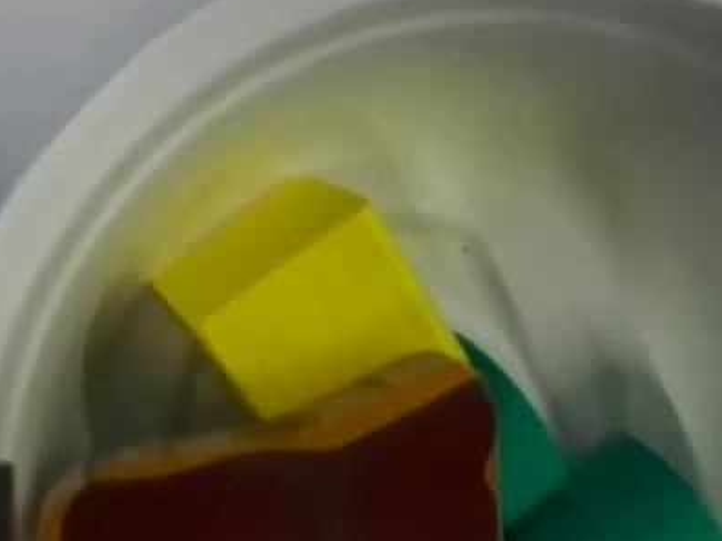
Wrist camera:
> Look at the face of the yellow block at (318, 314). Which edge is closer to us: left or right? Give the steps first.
Normal (right, down, forward): [0.27, 0.14, -0.95]
Result: The left edge.
